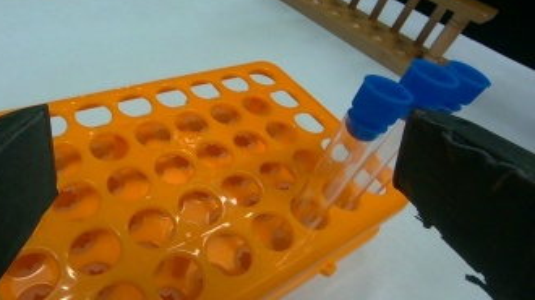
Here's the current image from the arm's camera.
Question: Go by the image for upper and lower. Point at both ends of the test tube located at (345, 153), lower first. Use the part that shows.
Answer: (299, 221) and (393, 82)

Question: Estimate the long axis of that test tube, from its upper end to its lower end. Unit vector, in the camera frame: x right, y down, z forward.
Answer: x=-0.29, y=0.65, z=0.71

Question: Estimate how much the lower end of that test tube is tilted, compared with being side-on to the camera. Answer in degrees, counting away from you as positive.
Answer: 42

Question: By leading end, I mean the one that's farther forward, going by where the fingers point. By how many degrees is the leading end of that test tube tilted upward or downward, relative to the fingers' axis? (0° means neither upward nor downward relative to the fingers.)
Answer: downward by 65°

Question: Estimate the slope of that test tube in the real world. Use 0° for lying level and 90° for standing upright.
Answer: 88°

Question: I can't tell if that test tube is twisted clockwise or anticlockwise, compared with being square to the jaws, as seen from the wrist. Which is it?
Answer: clockwise

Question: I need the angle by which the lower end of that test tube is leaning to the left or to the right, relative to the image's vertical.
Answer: to the left by 34°

